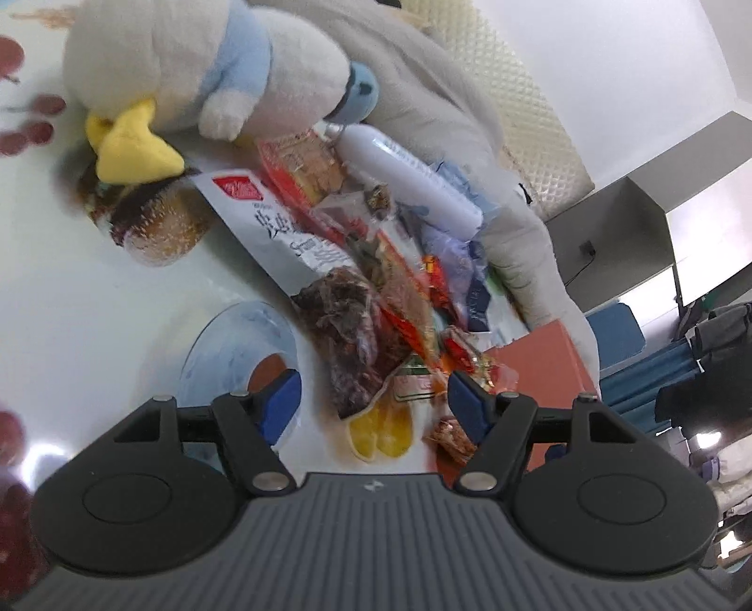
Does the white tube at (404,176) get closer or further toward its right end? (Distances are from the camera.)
further
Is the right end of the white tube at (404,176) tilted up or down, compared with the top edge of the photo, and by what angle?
down by 37 degrees
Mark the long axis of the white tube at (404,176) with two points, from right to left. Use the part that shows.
(476,234) and (329,123)
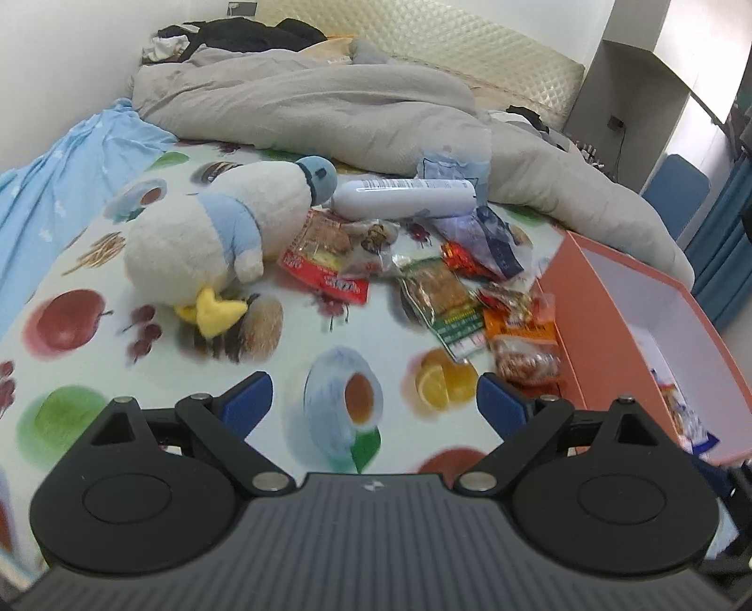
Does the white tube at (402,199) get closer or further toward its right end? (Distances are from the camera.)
further
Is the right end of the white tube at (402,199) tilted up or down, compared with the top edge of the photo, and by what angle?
up by 2 degrees
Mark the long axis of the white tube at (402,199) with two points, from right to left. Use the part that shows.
(475,198) and (329,202)
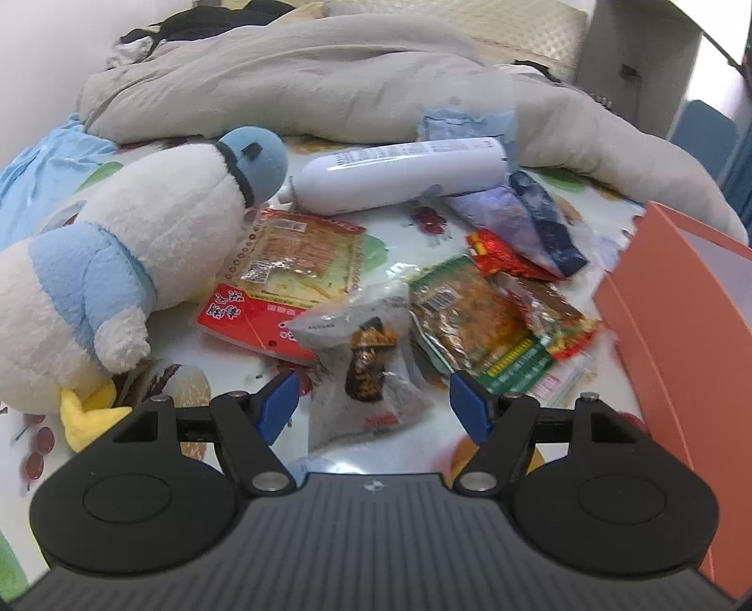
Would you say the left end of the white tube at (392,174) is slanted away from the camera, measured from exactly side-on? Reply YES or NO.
NO
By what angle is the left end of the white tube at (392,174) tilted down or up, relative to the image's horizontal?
down by 9 degrees
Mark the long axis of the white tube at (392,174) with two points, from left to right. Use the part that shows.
(278,197) and (507,159)
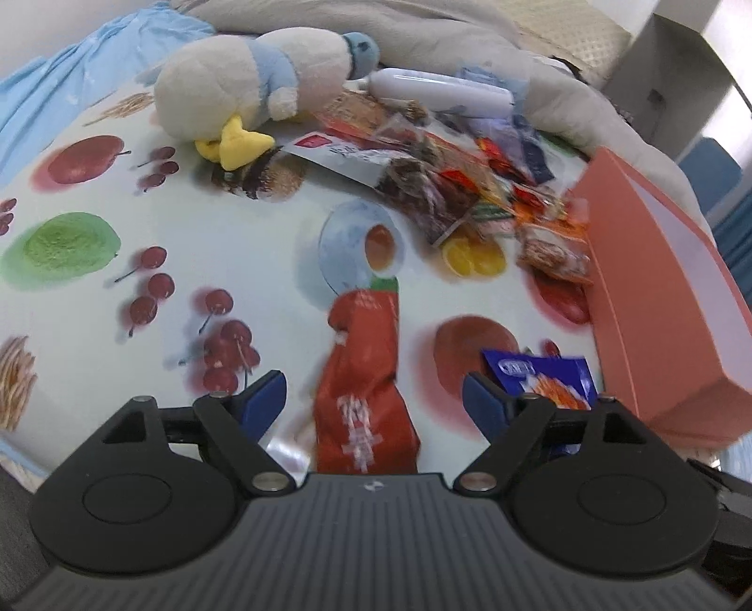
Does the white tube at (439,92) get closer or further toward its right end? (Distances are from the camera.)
further
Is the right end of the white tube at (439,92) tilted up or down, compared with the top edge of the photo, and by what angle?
down by 12 degrees
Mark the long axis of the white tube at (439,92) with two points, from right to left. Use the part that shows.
(513,111) and (363,80)
